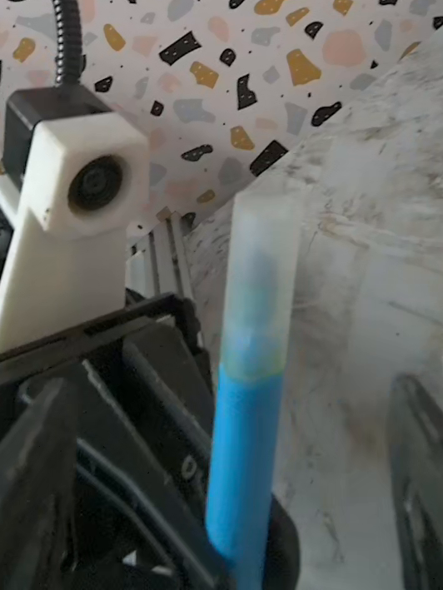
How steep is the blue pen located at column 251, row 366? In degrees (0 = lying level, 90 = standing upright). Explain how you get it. Ends: upper column 268, row 194; lower column 230, row 587
Axis, lower to upper (right, down, forward): x=0.09, y=-0.89, z=-0.45
Up: x=-0.58, y=-0.60, z=-0.54
Result: 47°
